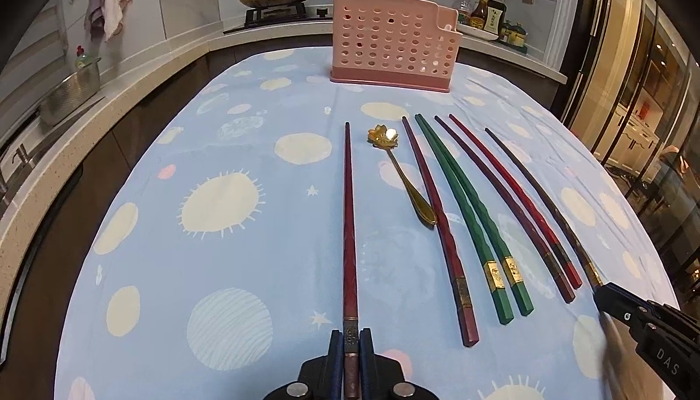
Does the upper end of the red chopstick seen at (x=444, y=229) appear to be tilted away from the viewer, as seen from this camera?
yep
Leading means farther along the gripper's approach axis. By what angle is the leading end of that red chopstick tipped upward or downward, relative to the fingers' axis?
42° upward
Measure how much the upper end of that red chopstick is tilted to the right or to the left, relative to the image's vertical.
17° to the left
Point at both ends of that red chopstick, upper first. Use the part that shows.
(x=403, y=117) and (x=471, y=346)
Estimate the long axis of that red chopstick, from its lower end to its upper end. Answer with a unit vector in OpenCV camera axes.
(-0.02, -0.68, 0.74)
